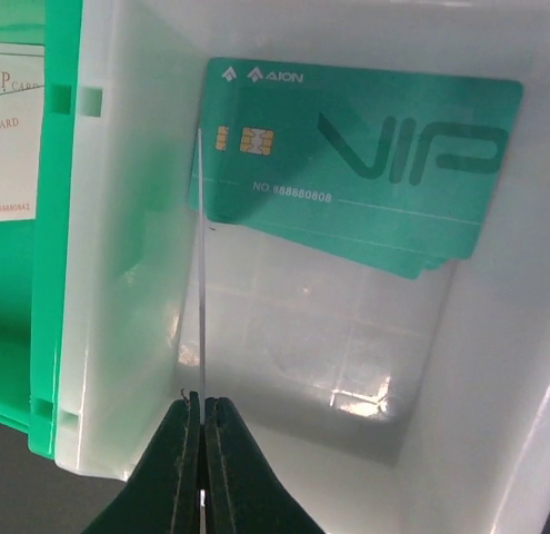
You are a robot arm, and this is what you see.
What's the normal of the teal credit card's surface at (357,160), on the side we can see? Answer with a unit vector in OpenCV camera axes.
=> x=-0.14, y=0.21, z=-0.97
